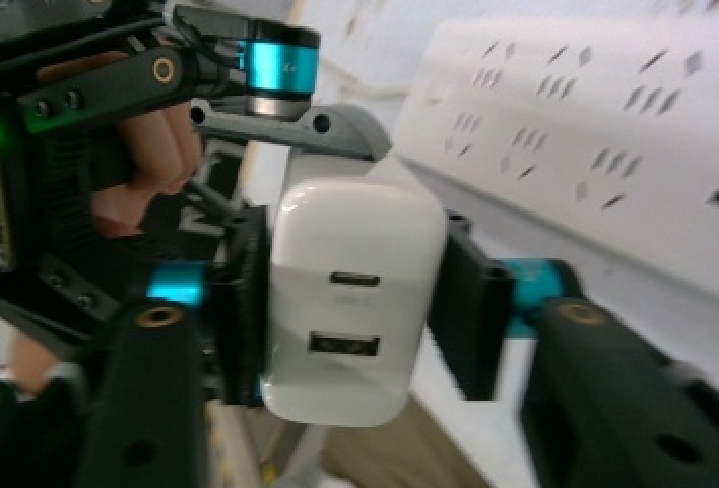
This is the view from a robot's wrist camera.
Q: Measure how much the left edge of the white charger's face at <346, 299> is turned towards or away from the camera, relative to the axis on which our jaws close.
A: 1° away from the camera
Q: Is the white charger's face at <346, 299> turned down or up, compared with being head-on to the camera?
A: down
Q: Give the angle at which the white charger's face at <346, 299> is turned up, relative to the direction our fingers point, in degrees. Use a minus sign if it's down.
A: -2
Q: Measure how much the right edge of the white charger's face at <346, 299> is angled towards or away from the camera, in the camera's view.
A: 5° away from the camera
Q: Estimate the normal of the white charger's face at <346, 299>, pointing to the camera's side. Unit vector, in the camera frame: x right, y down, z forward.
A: [0.12, 0.33, -0.94]
